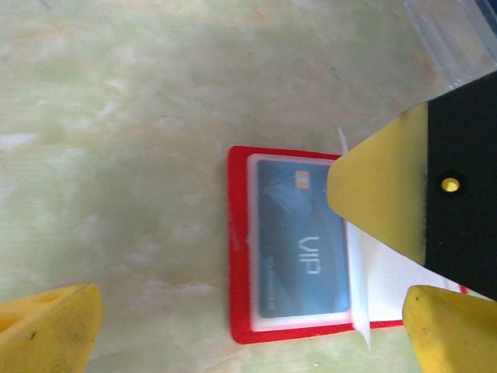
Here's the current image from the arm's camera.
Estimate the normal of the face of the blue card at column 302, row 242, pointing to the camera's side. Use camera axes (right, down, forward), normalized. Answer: [0.27, -0.23, -0.93]
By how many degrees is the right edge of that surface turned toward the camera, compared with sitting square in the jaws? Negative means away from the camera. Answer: -16
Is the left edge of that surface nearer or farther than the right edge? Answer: nearer
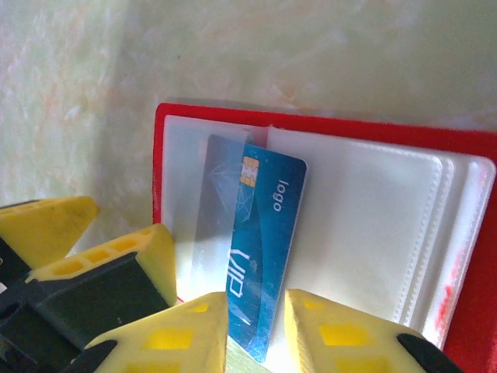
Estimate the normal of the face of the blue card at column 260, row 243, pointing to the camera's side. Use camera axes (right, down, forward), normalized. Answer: [-0.64, 0.07, -0.77]
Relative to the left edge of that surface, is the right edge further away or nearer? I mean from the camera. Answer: nearer
